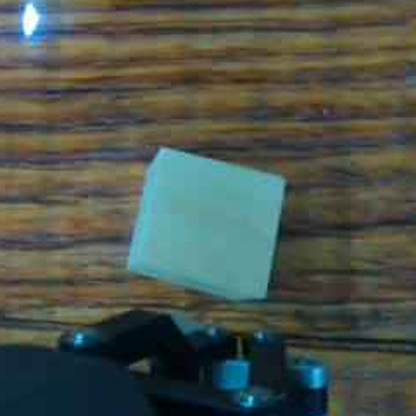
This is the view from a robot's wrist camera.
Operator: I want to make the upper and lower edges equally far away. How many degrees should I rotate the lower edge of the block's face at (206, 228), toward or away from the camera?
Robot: turn it away from the camera by 2°
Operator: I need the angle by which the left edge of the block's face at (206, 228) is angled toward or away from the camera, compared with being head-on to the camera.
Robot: toward by 8°
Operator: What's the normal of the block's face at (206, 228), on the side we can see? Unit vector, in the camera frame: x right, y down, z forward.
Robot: [0.13, -0.06, -0.99]
